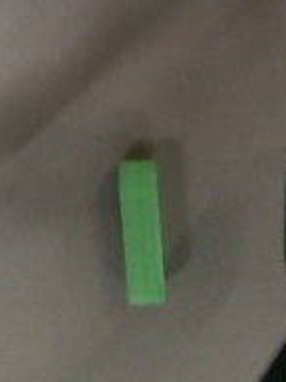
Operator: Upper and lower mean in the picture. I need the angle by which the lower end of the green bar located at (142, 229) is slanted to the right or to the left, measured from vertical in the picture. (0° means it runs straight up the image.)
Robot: right by 5 degrees
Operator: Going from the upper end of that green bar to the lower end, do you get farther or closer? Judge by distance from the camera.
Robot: farther
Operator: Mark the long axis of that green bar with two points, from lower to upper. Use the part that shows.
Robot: (148, 304) and (136, 159)
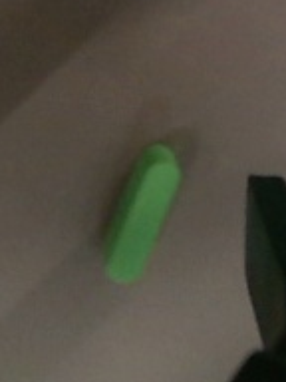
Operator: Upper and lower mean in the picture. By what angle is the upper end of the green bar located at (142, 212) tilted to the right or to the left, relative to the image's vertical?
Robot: right by 22 degrees
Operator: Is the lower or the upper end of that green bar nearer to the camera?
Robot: upper
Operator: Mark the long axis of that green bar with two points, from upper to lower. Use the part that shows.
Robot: (168, 146) and (114, 281)
